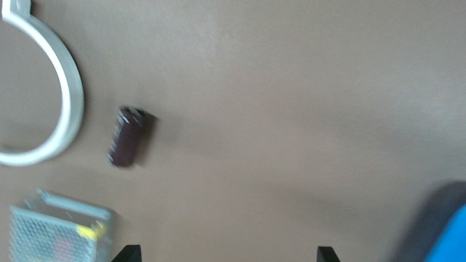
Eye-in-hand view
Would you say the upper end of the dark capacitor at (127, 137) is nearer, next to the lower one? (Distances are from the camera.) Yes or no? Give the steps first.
Ends: upper (136, 108); lower (117, 167)
Axis, lower to upper (right, down, forward): x=0.36, y=-0.92, z=-0.15
Result: Yes
